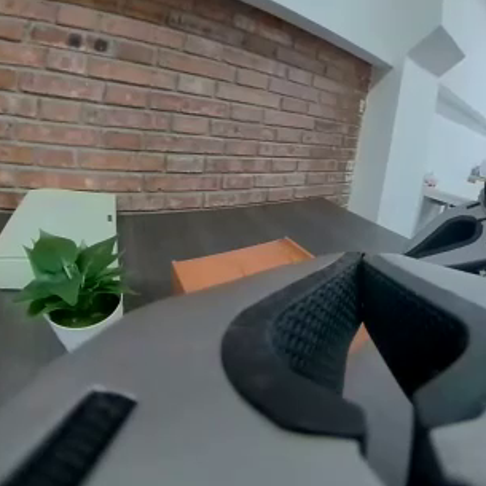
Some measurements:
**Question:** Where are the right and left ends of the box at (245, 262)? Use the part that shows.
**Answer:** (310, 242) and (174, 279)

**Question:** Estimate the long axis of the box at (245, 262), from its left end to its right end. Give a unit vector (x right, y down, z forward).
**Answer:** (0.89, -0.19, 0.41)

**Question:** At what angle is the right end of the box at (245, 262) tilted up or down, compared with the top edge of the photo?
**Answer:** Up by 15 deg

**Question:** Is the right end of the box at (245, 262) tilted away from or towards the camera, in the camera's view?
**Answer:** Away

